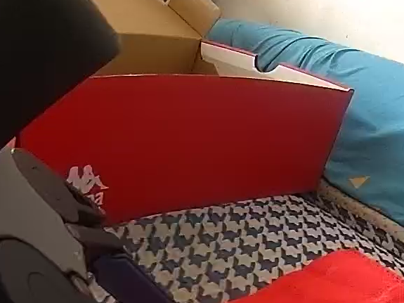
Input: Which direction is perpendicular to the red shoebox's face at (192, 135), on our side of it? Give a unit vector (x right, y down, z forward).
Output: (0.63, 0.37, -0.68)
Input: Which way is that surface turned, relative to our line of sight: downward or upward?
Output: down
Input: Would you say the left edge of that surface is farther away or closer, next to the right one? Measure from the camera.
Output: closer
